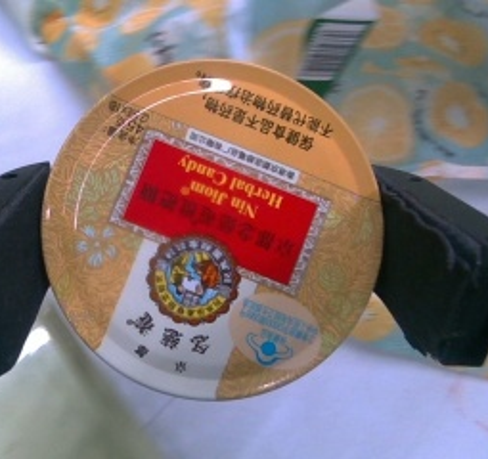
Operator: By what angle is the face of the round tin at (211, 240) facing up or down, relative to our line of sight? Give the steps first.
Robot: Normal (right, down, forward): [0.16, -0.06, -0.98]
Result: Up by 2 degrees.
